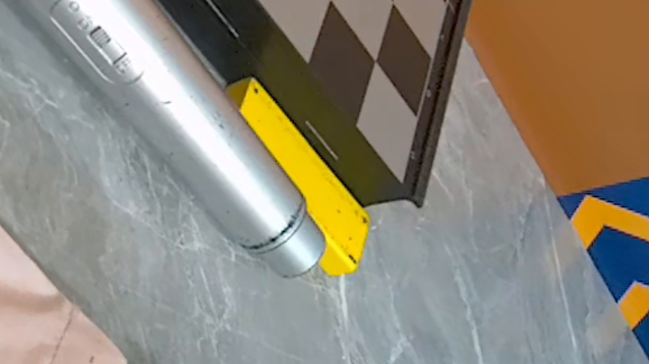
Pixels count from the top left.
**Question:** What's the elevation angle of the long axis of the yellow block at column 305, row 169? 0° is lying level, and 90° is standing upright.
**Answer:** 0 deg

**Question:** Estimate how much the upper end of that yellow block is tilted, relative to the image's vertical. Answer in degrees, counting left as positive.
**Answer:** 36

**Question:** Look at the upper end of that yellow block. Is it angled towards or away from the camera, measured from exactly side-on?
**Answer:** towards the camera

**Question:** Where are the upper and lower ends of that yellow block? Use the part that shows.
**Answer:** column 241, row 81 and column 370, row 259

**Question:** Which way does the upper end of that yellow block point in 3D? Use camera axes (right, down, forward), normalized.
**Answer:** [-0.52, -0.70, -0.50]

